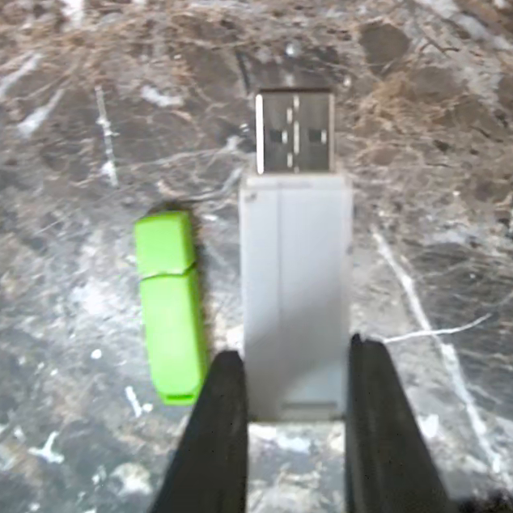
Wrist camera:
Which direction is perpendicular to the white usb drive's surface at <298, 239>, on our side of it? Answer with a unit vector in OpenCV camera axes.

(-0.02, 0.45, -0.89)

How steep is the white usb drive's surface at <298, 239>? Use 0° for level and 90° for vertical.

16 degrees

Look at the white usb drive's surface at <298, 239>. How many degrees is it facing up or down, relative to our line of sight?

down by 25 degrees

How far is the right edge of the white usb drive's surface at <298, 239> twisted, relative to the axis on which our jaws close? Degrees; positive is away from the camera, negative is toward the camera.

3

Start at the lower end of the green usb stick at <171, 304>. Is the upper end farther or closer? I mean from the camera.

closer

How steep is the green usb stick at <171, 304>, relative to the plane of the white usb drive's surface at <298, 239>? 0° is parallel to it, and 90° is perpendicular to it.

11 degrees

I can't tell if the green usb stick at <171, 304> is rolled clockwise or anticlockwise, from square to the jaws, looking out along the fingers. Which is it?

anticlockwise

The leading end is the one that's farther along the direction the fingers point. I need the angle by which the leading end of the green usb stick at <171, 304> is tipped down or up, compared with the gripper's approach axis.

up by 62 degrees

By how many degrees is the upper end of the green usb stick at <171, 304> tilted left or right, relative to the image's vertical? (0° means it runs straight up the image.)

left by 6 degrees

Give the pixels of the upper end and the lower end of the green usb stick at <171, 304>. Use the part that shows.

<162, 212> and <182, 406>

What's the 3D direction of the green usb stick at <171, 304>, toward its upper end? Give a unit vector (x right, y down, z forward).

(-0.13, -0.95, -0.27)

